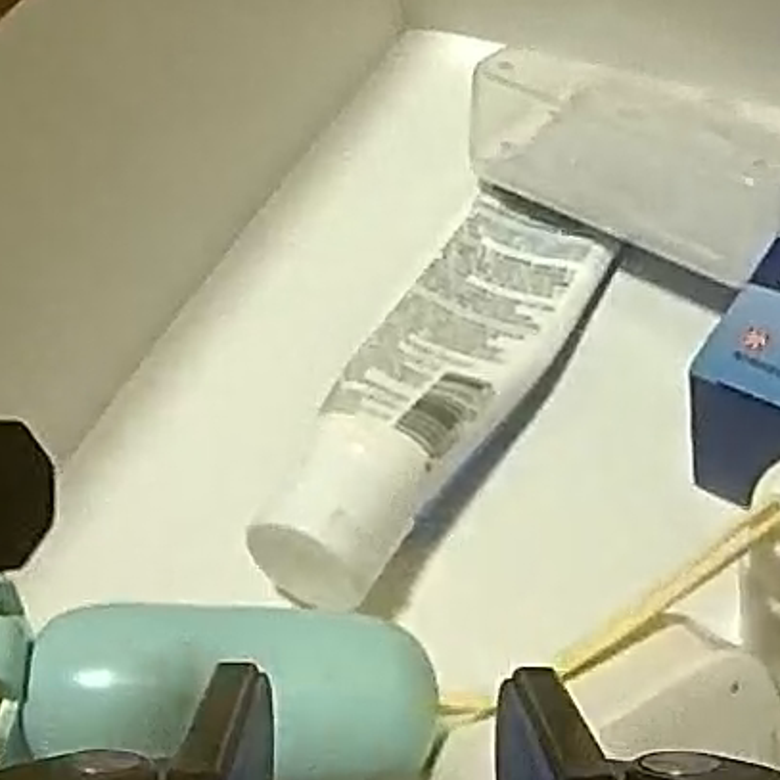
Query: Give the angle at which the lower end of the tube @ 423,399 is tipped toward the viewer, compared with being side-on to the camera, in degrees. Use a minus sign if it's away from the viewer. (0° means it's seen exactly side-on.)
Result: 40
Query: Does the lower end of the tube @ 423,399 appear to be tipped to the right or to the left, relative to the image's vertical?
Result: left
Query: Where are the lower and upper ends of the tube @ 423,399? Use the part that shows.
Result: 278,590 and 567,207
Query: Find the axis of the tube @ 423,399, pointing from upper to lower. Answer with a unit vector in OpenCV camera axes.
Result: [-0.48, 0.62, -0.62]
